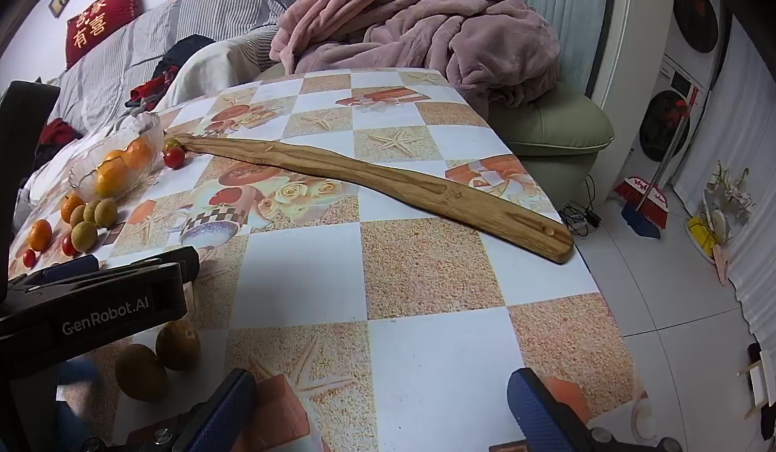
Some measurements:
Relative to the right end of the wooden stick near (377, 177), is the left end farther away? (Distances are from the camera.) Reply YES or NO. YES
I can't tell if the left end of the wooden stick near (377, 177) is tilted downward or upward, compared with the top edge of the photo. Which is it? Up.
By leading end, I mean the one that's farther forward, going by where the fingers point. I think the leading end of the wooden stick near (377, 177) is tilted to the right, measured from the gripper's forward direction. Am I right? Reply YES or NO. NO
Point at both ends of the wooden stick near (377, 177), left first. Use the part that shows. (172, 141) and (573, 249)
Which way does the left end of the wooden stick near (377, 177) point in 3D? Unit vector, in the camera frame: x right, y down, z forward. [-0.89, -0.31, 0.33]
